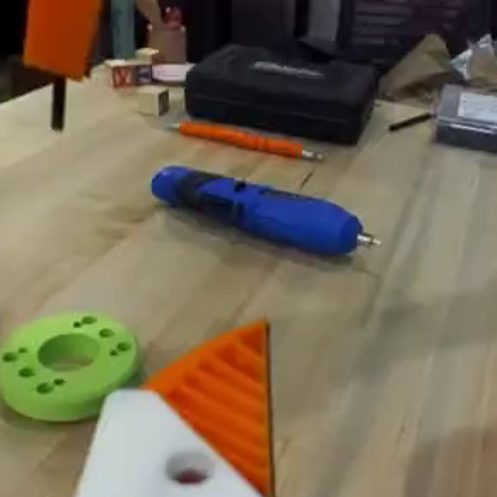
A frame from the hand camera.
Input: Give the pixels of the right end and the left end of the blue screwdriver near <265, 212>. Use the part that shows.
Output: <375, 245> and <152, 177>
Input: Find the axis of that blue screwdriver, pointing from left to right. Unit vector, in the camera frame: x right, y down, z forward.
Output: x=0.86, y=0.28, z=-0.43
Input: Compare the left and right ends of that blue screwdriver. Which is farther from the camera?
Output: The left end.
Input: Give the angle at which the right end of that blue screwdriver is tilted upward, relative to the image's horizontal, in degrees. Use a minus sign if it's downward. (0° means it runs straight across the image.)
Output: -17
